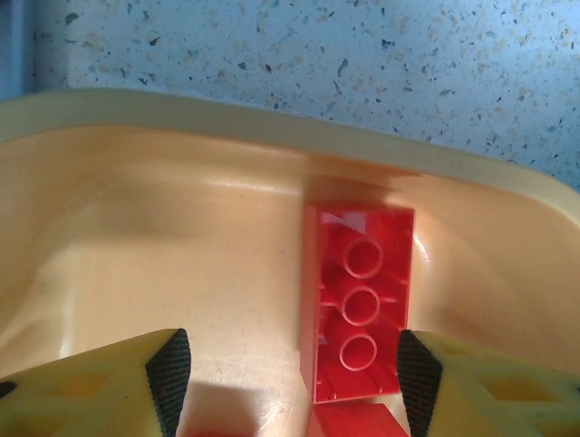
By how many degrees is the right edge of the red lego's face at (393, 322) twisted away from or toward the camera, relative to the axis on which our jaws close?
7 degrees away from the camera
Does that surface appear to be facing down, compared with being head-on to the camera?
Yes
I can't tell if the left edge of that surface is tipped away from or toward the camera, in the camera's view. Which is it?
Toward the camera
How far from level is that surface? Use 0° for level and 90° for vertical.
5 degrees
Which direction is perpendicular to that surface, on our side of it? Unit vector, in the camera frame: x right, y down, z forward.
x=0.11, y=0.14, z=-0.98
